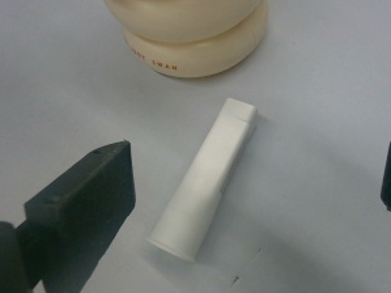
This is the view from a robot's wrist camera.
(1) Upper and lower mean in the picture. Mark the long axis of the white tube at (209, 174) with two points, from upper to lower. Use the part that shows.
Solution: (246, 102) and (168, 253)
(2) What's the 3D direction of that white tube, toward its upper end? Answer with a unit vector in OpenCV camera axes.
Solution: x=0.46, y=-0.83, z=0.32
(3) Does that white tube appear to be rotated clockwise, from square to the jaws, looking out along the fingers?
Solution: yes
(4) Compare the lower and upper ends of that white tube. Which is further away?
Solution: the upper end
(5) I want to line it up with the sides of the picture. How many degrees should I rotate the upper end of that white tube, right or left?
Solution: turn it left by 27 deg
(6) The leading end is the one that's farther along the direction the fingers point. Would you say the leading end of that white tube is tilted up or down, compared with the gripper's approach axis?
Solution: up
